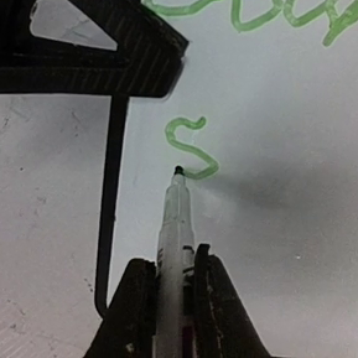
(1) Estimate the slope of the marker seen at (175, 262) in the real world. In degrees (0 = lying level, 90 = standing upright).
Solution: 38 degrees.
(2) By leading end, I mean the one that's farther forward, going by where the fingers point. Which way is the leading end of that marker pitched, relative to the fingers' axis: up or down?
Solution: Down.
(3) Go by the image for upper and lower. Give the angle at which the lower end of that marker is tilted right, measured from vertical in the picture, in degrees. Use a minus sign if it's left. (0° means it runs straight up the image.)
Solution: -3
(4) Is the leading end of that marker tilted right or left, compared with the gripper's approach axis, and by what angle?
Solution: Right by 2 degrees.
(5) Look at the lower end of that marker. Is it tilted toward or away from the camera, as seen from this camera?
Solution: Toward.
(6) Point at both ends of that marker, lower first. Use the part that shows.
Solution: (170, 357) and (179, 167)
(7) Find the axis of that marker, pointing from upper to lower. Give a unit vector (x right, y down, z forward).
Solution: x=-0.02, y=0.45, z=-0.89
